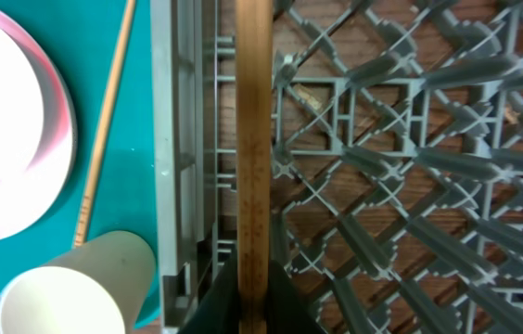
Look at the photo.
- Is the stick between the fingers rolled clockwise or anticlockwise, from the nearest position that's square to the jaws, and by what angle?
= anticlockwise by 1 deg
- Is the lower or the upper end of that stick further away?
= lower
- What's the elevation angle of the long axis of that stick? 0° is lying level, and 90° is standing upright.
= 7 deg
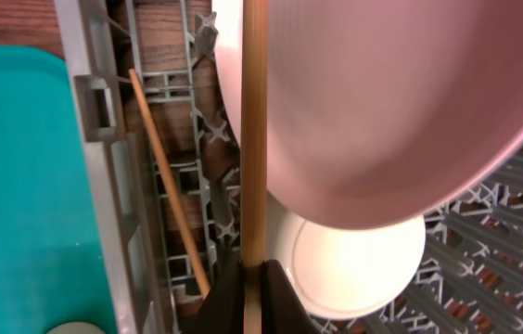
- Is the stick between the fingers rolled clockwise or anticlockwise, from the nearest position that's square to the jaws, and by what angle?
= 0 deg
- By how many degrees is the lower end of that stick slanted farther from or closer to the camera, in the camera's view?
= farther by 11 deg
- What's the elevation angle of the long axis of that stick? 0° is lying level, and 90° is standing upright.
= 4 deg
